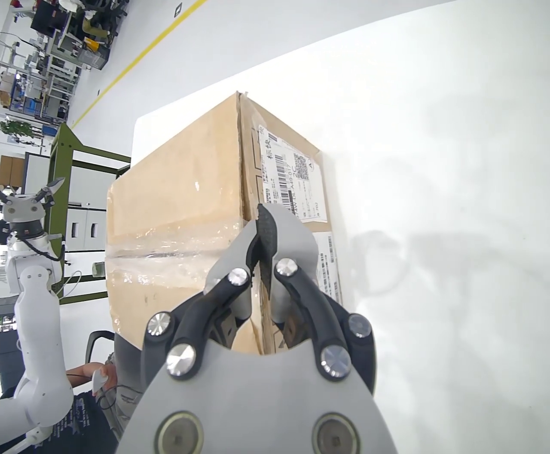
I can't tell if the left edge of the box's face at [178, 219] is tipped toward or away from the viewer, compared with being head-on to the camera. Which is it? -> Away from the viewer.
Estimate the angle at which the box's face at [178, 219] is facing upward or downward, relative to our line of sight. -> Upward by 4°.
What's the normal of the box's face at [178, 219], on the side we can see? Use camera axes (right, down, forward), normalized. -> [-0.56, 0.00, -0.83]
